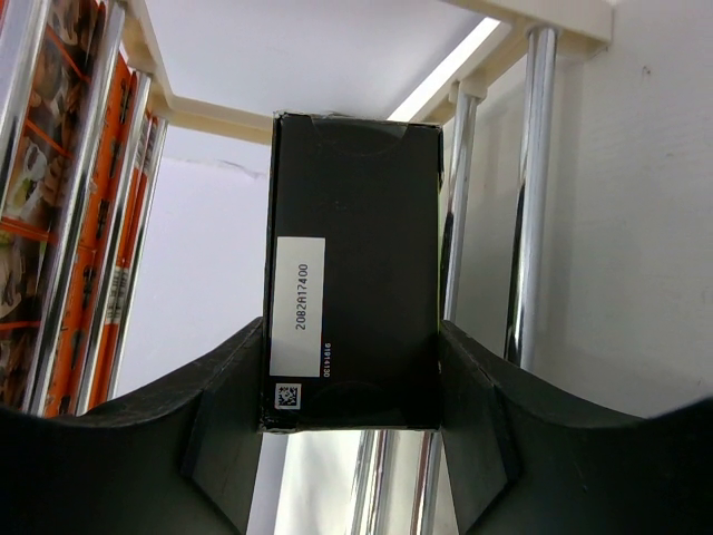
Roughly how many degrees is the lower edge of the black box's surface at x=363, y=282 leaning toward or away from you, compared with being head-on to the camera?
Toward me by 7 degrees.
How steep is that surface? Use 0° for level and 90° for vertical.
81 degrees.
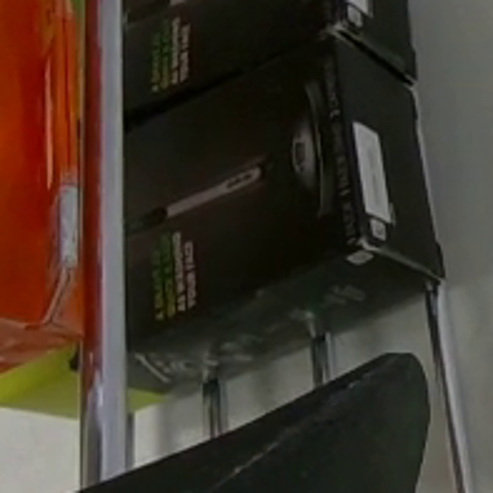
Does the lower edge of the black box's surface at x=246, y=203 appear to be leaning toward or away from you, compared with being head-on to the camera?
Toward me.
